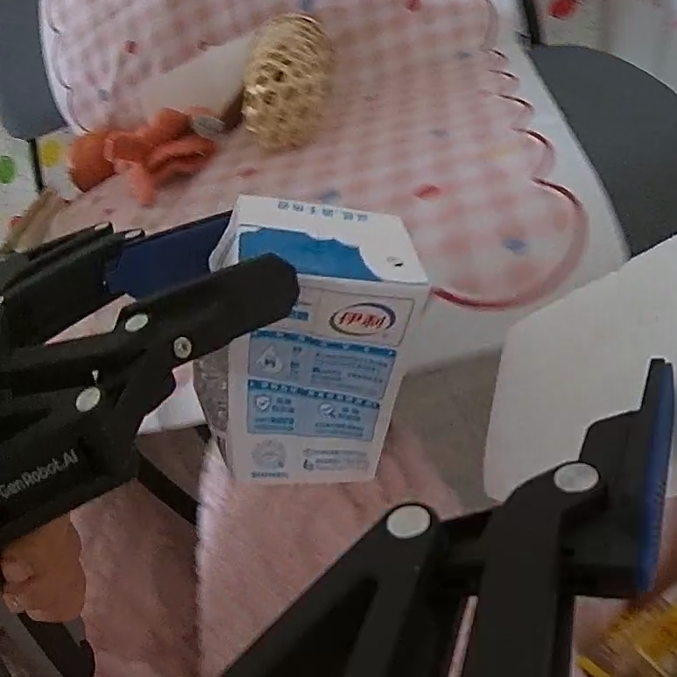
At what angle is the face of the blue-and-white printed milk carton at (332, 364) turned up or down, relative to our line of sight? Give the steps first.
Normal (right, down, forward): [0.01, 0.70, -0.71]
Result: Down by 47°
